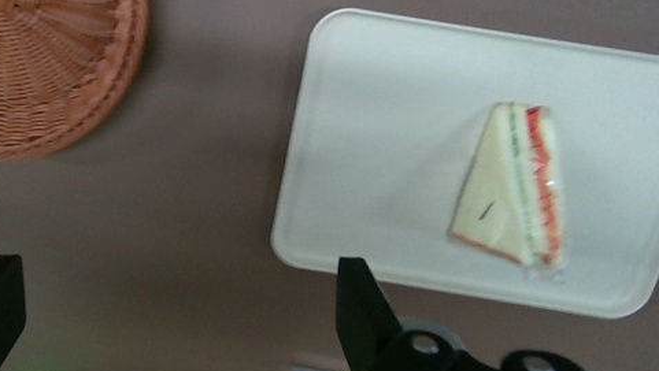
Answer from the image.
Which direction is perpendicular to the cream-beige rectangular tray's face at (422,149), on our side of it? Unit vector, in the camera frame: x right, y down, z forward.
[0.11, 0.43, -0.90]
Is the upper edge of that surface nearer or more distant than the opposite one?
Nearer.
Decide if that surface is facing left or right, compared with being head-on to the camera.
Right.
